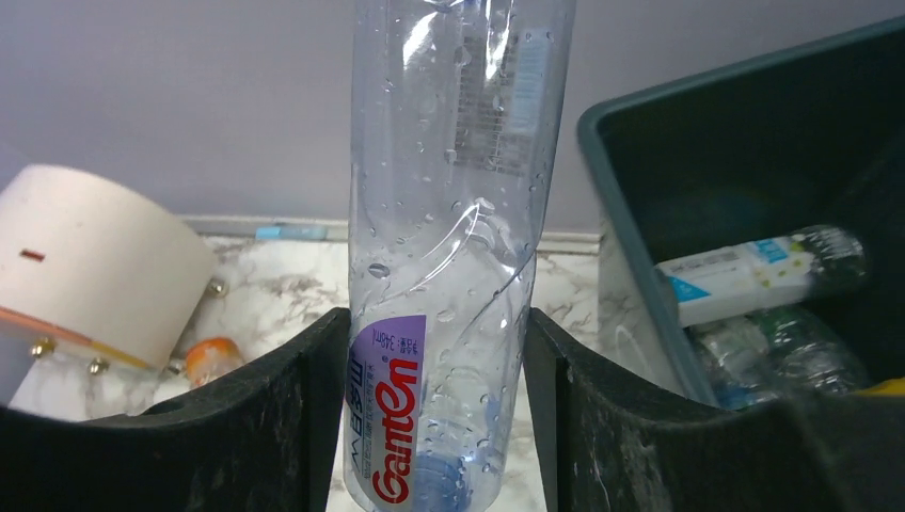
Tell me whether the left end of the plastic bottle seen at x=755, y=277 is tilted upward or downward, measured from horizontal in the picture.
down

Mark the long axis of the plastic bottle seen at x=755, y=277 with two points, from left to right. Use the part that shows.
x=665, y=299 and x=865, y=251

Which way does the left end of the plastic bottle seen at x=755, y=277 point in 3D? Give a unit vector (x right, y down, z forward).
[-0.97, 0.24, 0.03]

